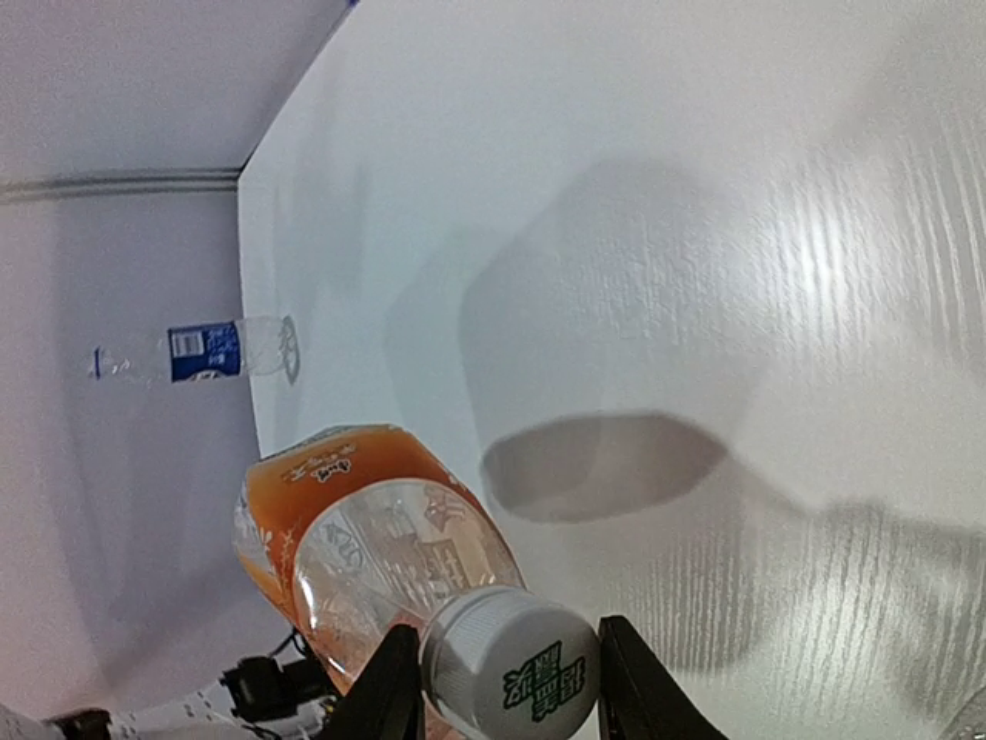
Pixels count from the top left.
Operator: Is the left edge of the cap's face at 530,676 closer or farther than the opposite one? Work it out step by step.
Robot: Normal (right, down, forward): x=0.50, y=-0.11, z=-0.86
Result: closer
